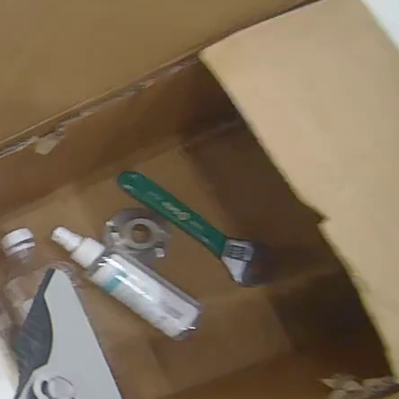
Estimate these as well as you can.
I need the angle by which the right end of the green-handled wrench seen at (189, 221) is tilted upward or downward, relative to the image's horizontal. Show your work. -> Ends: right (264, 276); left (121, 173)
Result: 36 degrees down
